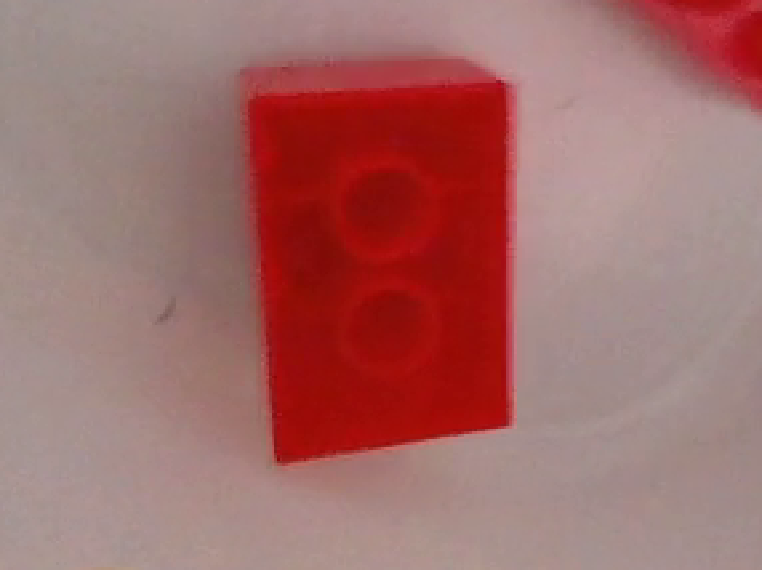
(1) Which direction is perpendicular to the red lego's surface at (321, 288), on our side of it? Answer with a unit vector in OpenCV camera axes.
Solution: [0.25, 0.31, -0.92]
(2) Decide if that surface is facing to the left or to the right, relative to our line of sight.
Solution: to the right
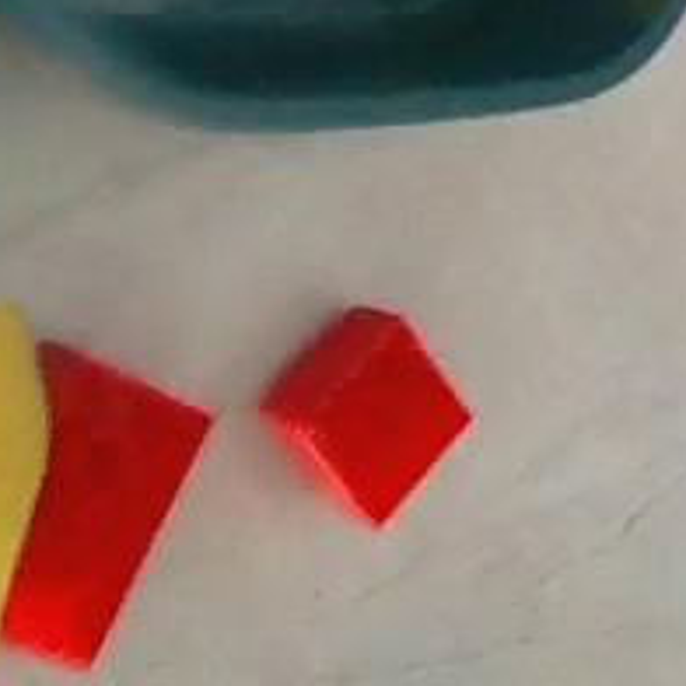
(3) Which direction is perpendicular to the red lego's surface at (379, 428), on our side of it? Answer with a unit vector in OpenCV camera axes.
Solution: [0.51, 0.19, -0.84]
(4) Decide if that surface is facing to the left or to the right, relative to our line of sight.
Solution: to the right
